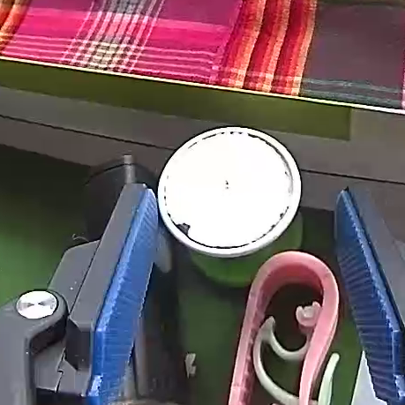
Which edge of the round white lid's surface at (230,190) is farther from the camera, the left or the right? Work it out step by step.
Normal (right, down, forward): (-0.21, -0.40, -0.89)
Result: Left
